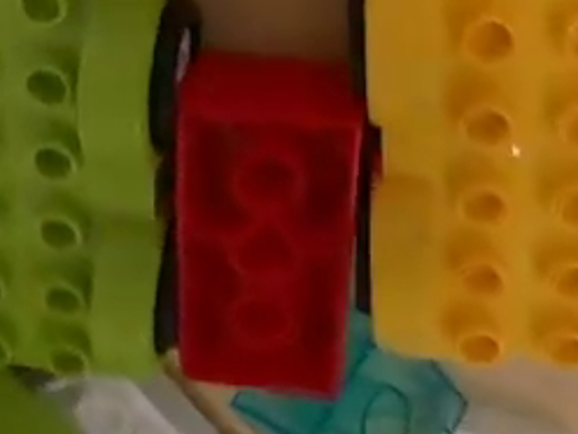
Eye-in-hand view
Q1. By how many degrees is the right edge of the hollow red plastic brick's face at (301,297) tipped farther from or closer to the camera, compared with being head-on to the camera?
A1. Closer by 8°.

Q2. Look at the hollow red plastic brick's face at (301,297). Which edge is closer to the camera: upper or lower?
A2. Upper.

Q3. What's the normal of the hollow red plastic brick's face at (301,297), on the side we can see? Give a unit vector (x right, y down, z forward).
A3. (-0.12, 0.53, -0.84)

